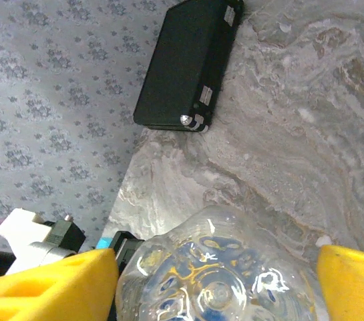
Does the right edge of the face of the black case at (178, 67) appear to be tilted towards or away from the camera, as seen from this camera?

towards

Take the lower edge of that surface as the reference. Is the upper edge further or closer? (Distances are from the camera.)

further

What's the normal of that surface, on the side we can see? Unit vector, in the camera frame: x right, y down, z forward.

x=-0.74, y=-0.25, z=-0.63

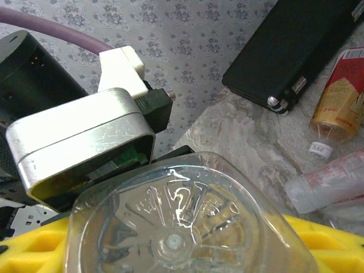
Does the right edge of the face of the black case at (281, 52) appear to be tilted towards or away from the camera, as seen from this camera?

towards

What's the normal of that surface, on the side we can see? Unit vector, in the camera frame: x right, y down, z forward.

x=-0.72, y=-0.41, z=-0.55

